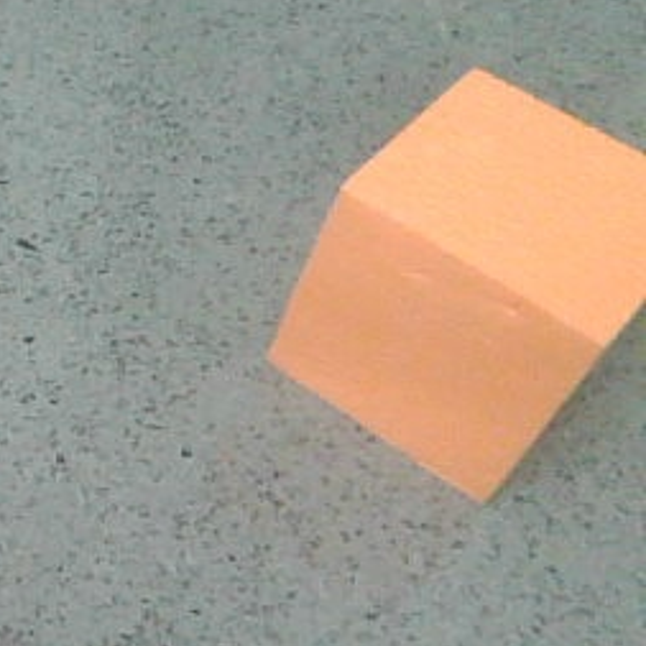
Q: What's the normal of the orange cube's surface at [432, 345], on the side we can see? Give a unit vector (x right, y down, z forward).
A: [-0.52, 0.53, -0.67]
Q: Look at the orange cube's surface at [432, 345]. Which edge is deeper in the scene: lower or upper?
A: Lower.
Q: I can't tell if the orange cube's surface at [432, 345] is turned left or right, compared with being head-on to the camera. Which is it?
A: Left.
